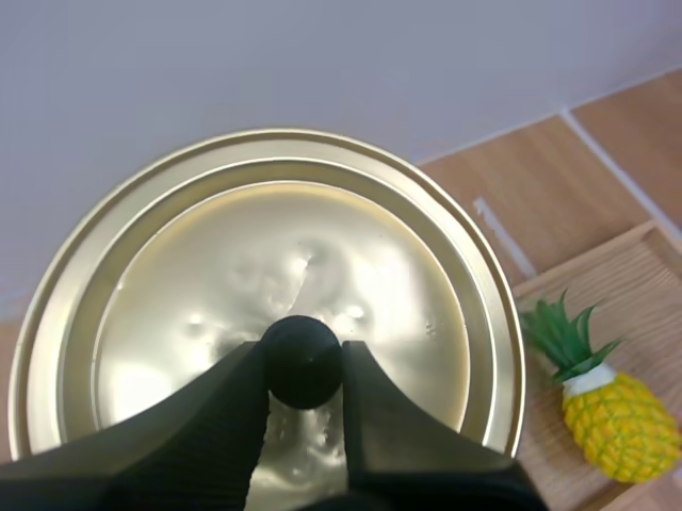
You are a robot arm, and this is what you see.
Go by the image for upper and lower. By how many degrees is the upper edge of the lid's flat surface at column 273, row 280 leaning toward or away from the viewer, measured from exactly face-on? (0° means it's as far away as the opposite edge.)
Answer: 7 degrees away.
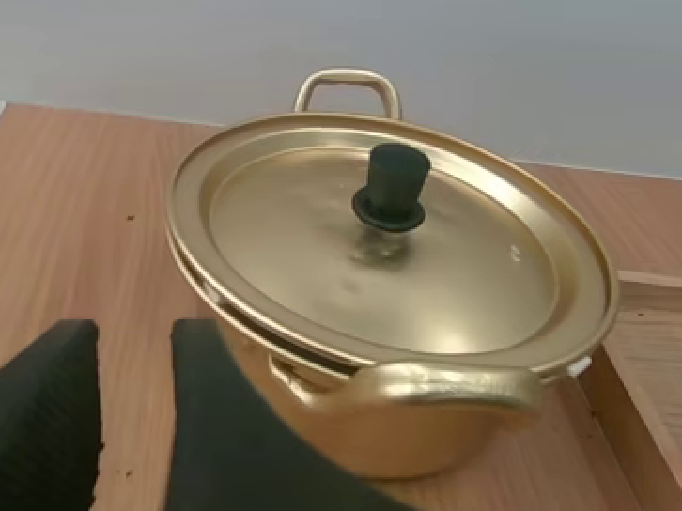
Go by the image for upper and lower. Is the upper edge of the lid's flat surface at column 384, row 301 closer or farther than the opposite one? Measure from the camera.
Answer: Farther.
